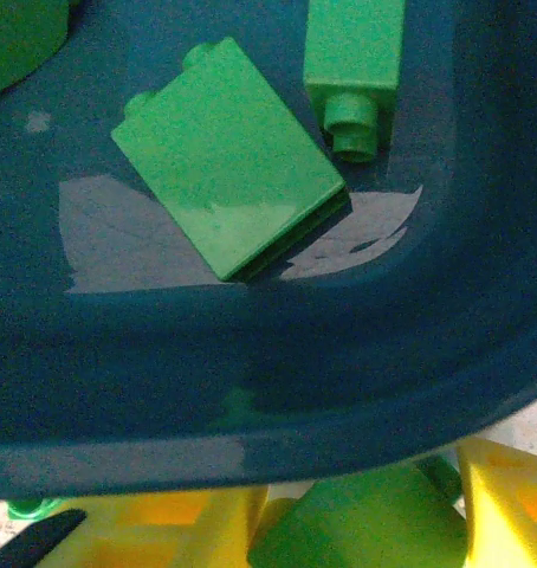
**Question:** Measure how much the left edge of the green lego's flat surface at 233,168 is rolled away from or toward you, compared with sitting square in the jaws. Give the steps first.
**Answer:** Normal (right, down, forward): (-0.23, -0.03, -0.97)
Line between the fingertips: (0.98, -0.01, -0.19)
Result: 2° away.

